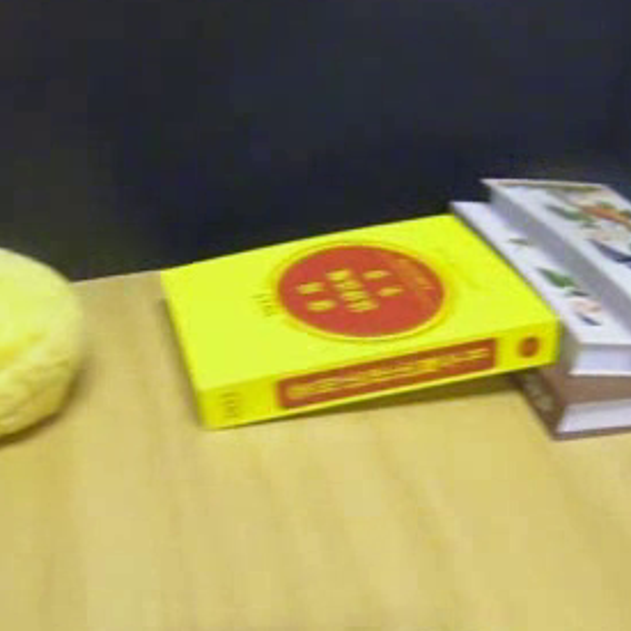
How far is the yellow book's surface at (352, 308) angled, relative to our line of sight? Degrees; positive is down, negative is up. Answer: -55
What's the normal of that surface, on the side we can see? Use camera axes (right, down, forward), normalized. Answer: x=-0.09, y=-0.81, z=-0.58
